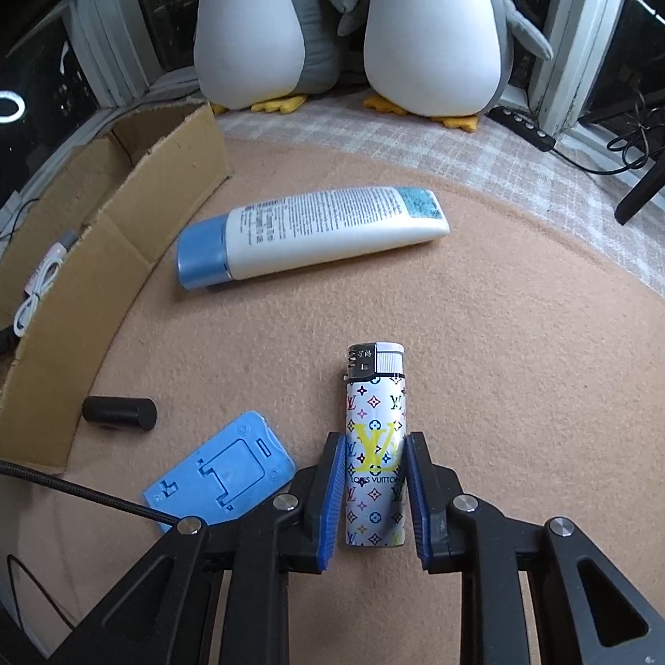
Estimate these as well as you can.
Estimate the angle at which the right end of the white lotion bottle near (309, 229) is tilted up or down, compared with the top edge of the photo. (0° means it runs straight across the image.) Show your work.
Ends: right (447, 211); left (175, 264)
Result: Up by 11 degrees.
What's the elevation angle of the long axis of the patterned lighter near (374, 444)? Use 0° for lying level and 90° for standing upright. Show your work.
Ends: lower (370, 546); upper (378, 342)
Axis, upper to lower (right, down, forward): [-0.08, 0.93, -0.36]
Up: [-0.13, -0.41, -0.90]
Result: 3 degrees.
